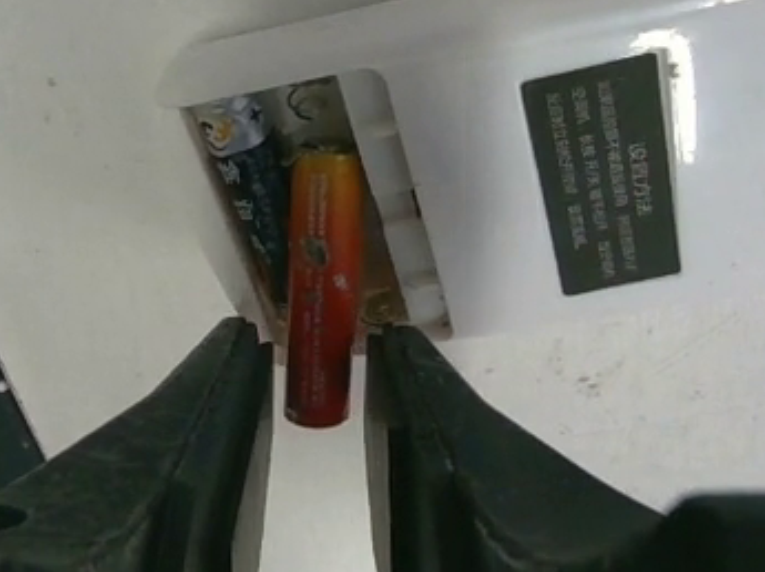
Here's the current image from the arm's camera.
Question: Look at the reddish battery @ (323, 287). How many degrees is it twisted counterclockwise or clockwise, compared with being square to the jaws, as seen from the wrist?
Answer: 3° clockwise

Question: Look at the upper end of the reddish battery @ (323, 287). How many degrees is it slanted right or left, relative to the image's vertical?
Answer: 3° right

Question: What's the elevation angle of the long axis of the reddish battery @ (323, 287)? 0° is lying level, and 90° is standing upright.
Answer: 14°

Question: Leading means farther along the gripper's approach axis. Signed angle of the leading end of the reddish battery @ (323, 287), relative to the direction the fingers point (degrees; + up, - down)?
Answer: 61

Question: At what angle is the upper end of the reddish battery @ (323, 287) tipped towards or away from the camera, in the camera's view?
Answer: 25° towards

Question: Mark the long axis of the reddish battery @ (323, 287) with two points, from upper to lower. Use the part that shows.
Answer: (329, 150) and (316, 426)

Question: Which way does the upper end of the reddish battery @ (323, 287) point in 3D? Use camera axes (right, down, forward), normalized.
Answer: [0.06, -0.91, -0.41]

